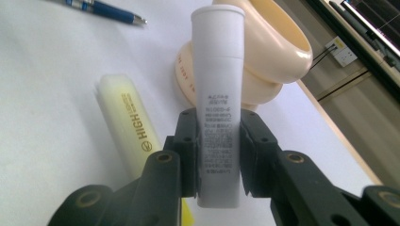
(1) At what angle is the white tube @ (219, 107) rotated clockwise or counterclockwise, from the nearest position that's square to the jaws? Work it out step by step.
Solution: Ends: upper (217, 4); lower (220, 208)
Axis, lower to upper (right, down, forward): [-0.02, -1.00, -0.06]
Fingers: [-0.01, -0.31, 0.95]
Result: 1 degree counterclockwise.
